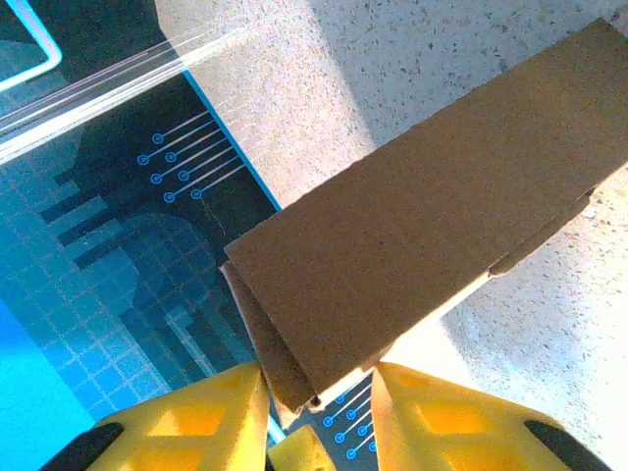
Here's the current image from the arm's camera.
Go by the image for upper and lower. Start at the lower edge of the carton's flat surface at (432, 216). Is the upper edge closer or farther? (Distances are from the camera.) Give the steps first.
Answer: Normal (right, down, forward): (0.00, -0.41, -0.91)
Result: Farther
